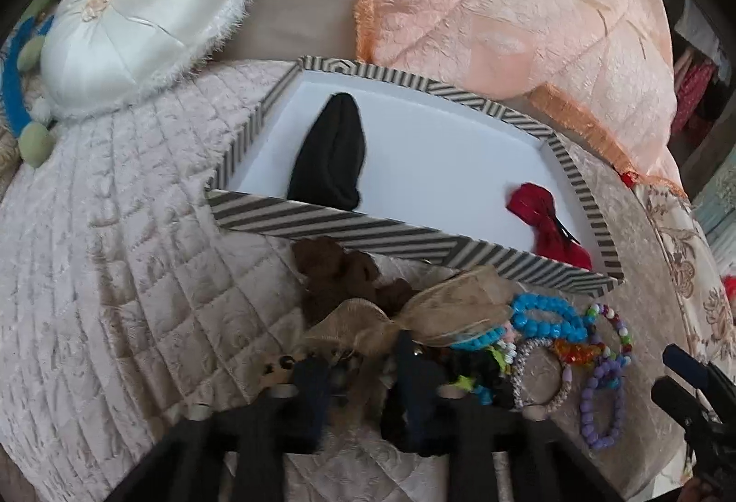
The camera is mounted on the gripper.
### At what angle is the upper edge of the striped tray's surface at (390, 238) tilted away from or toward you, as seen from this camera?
57° toward me

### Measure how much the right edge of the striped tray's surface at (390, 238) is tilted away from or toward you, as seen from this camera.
7° toward me

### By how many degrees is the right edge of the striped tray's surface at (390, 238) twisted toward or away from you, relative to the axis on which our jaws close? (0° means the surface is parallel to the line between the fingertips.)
6° toward me

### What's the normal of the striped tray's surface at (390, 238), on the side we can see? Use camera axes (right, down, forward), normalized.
[-0.10, 0.86, -0.50]

